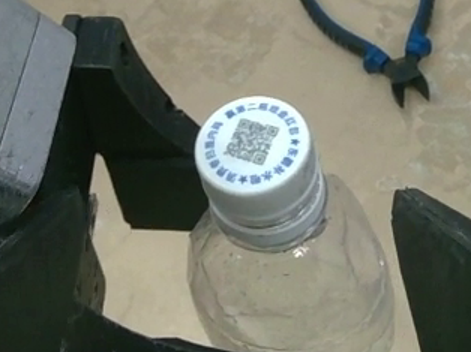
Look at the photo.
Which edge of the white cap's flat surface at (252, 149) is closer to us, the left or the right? The right edge.
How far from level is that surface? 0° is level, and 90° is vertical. 6 deg.
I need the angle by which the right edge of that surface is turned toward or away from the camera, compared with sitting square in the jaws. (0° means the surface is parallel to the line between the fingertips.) 17 deg toward the camera.
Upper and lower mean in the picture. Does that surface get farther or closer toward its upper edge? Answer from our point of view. Farther.
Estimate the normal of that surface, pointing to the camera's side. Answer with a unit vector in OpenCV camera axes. (-0.30, -0.43, -0.85)
